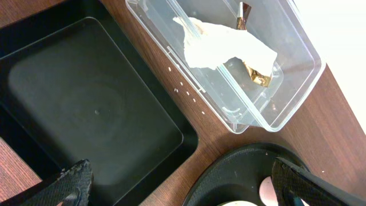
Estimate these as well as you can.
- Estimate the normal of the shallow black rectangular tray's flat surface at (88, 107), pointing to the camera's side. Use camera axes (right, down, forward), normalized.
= x=0.37, y=-0.08, z=-0.93
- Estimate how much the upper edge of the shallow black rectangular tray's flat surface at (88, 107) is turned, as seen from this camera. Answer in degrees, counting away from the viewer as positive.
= 3
